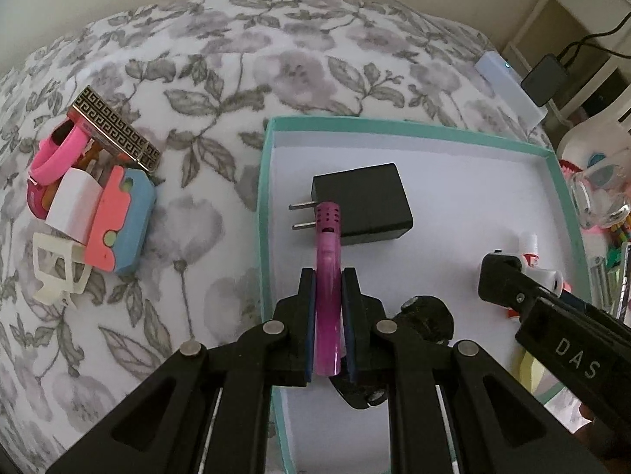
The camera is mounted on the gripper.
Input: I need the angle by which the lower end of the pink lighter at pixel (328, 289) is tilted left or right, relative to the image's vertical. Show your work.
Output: Ends: lower (330, 376); upper (327, 201)
Result: 1 degree right
